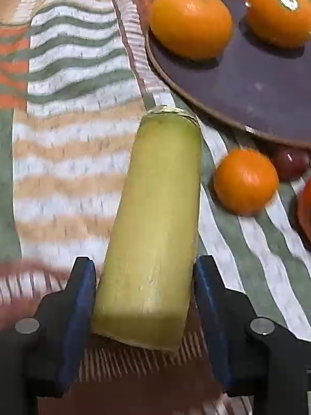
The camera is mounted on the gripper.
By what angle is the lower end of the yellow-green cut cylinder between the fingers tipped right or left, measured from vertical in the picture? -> left by 9°
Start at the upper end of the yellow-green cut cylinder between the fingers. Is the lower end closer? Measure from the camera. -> yes
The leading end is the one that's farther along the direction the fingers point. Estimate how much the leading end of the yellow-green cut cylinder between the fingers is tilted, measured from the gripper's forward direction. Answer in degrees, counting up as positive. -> 42
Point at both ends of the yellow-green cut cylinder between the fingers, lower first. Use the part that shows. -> <135, 348> and <172, 107>
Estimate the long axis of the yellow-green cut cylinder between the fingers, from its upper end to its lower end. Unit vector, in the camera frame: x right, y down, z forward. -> (-0.14, 0.87, -0.48)
